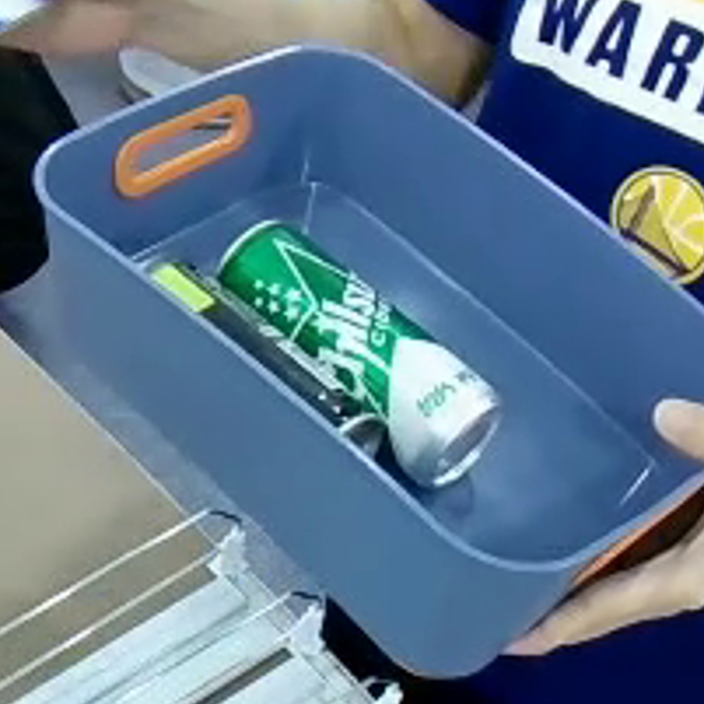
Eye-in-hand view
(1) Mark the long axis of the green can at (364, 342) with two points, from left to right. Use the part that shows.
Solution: (240, 235) and (484, 454)
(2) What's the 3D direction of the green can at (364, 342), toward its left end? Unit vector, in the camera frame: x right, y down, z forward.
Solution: (-0.69, -0.63, 0.36)
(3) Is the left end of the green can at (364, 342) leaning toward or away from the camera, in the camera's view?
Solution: Away from the camera
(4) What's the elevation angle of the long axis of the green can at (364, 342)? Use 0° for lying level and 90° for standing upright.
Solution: 6°
